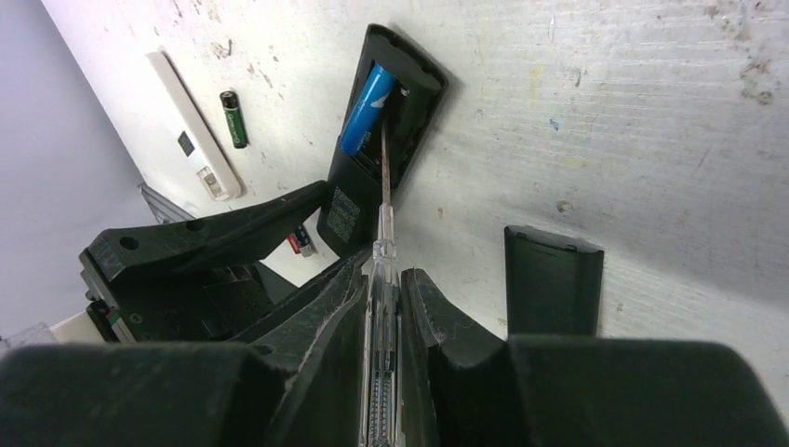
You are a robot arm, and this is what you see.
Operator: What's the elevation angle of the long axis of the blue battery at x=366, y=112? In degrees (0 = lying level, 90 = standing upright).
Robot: 6°
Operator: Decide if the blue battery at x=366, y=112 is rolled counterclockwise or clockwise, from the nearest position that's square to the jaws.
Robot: clockwise
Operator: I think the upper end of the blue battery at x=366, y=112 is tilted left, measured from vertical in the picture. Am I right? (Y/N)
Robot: N
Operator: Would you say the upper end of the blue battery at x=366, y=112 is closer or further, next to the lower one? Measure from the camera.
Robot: closer
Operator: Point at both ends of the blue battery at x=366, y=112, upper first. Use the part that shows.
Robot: x=387, y=69 and x=346, y=153
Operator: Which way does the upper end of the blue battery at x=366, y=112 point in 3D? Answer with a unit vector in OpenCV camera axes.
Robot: [0.40, -0.52, -0.76]
